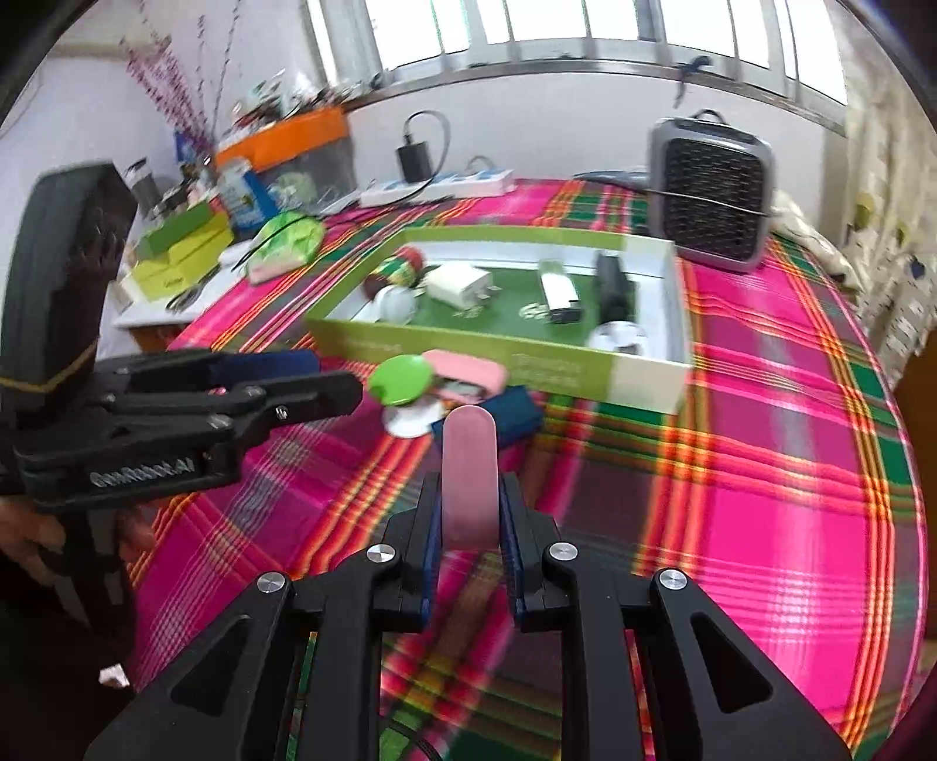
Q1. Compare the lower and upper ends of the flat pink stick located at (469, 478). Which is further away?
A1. The upper end.

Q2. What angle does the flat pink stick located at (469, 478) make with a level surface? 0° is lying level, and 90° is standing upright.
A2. 20°.

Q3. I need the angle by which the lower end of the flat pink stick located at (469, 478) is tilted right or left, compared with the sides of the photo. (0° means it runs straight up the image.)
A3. Right by 2°.

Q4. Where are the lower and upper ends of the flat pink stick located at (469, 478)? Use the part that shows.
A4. (472, 551) and (466, 405)

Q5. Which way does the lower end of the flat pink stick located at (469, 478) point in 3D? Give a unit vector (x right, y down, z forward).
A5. [0.04, 0.91, -0.42]

